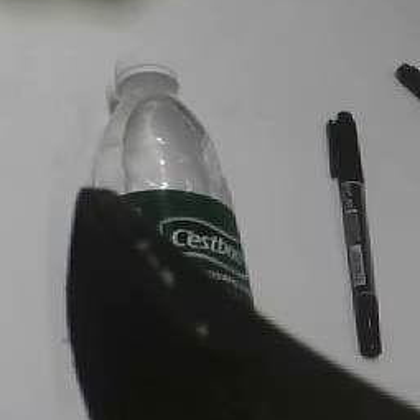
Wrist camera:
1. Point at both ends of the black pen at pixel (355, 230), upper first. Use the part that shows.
(340, 112) and (371, 356)
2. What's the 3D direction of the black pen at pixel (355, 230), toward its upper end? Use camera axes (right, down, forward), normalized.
(0.04, -0.83, 0.55)
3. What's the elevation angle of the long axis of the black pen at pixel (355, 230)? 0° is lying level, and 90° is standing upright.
1°
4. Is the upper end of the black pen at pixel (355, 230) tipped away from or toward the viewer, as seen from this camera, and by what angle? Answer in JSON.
{"direction": "away", "degrees": 33}
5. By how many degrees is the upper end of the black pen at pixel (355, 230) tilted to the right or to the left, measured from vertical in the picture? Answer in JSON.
{"direction": "left", "degrees": 7}
